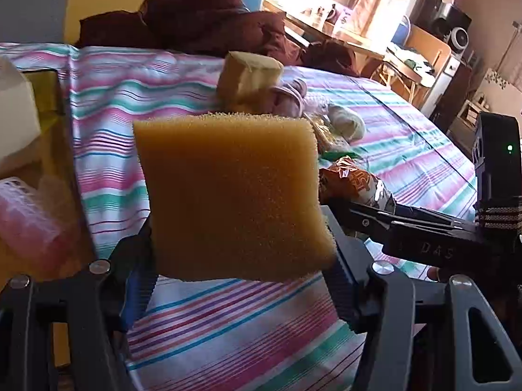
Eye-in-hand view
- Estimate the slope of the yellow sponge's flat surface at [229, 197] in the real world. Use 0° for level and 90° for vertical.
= 59 degrees
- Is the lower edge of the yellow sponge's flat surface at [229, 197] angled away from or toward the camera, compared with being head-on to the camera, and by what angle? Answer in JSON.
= {"direction": "away", "degrees": 14}
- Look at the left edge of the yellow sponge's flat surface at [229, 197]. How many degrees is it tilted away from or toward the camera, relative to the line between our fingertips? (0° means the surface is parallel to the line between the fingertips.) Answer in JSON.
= {"direction": "away", "degrees": 4}
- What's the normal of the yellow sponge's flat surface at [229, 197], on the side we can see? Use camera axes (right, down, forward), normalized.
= x=0.02, y=0.23, z=-0.97
